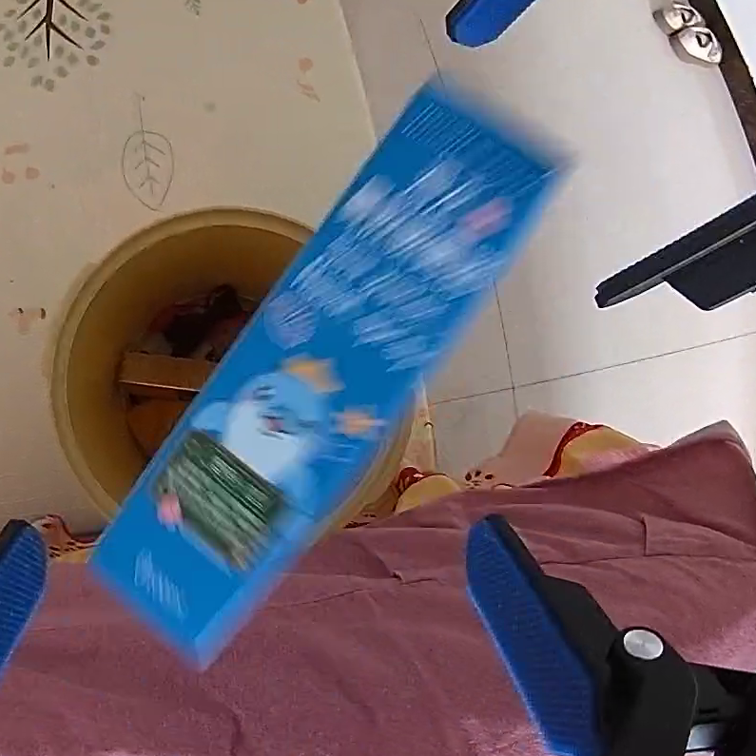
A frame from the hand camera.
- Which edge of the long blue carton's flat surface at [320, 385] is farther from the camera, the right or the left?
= left
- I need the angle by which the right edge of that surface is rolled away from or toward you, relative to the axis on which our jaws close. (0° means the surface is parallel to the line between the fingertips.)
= toward by 24 deg
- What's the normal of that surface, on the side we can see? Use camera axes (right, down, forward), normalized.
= (-0.20, 0.01, -0.98)
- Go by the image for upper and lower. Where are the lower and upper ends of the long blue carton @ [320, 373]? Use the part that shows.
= [140, 625] and [491, 116]
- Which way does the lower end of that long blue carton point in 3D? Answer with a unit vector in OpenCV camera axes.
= (-0.57, 0.81, 0.12)
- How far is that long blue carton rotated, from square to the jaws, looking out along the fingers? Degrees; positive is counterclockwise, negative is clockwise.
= -32
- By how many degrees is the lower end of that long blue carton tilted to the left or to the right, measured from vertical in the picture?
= left by 35 deg
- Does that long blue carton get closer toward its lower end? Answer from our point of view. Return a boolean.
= false
